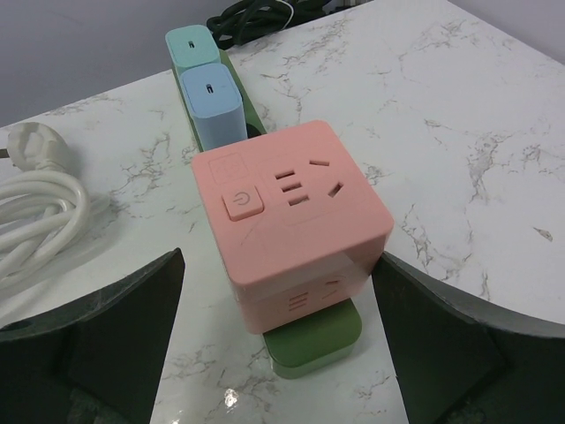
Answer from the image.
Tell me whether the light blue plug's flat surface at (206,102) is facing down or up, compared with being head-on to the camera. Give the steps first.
Normal (right, down, forward): x=-0.01, y=-0.51, z=-0.86
Result: up
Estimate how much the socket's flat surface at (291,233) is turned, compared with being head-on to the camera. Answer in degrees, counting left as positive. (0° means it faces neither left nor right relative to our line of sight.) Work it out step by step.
Normal (right, down, forward): x=0.02, y=-0.54, z=-0.84
Result: -3
